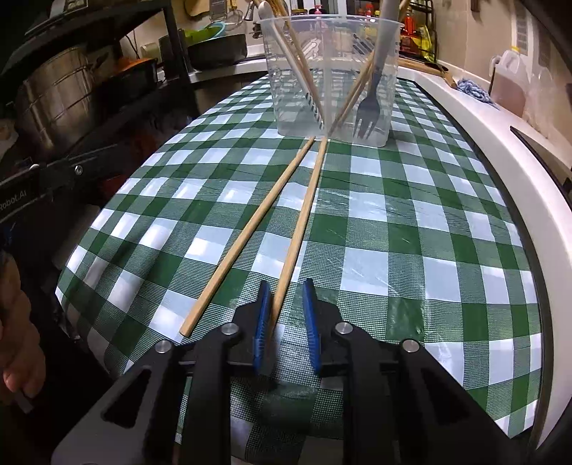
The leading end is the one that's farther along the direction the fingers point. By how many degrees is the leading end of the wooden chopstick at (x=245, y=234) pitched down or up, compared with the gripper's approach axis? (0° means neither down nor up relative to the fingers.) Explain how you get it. Ends: upper (x=314, y=137); lower (x=182, y=335)
Axis, lower to upper (right, down, forward): (0.40, -0.73, 0.56)
Fingers: (0.00, -0.25, 0.97)
Result: 38° up
